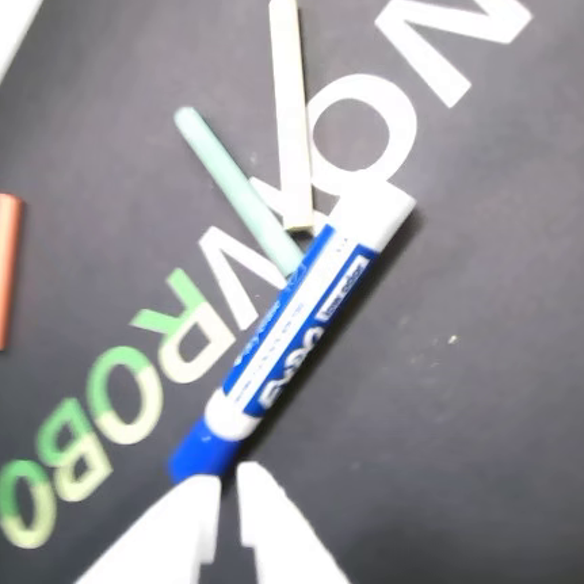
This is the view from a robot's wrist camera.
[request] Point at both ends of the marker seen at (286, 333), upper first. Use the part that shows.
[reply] (388, 183) and (181, 487)
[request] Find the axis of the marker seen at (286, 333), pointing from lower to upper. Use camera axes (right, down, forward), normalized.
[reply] [0.53, -0.81, -0.24]
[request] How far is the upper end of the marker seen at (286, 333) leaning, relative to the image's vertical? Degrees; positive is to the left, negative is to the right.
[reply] -34
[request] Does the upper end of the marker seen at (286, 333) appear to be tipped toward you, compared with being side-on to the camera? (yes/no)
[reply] yes
